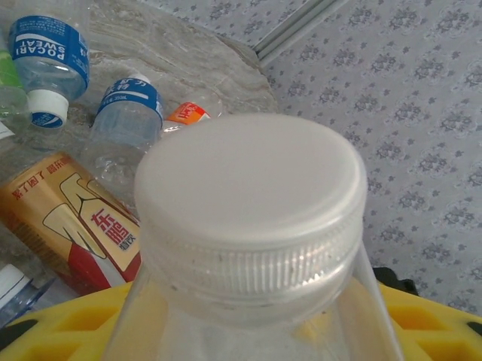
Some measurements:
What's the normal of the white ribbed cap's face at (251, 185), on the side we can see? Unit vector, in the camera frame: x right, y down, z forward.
(-0.01, -0.76, -0.65)

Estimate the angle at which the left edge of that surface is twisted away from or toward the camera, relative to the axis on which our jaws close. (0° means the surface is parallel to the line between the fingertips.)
toward the camera by 1°

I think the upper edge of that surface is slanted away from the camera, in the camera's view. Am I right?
yes

